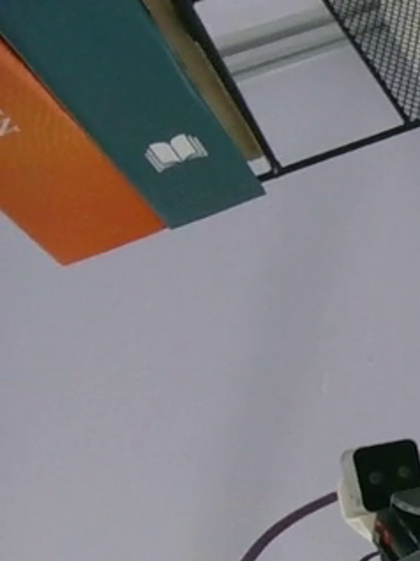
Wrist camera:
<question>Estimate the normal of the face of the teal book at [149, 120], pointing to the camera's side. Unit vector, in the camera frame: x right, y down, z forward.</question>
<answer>x=0.20, y=0.62, z=-0.76</answer>
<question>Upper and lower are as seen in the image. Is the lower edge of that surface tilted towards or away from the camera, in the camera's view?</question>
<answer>away from the camera</answer>
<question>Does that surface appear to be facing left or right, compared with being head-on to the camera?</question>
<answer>right</answer>
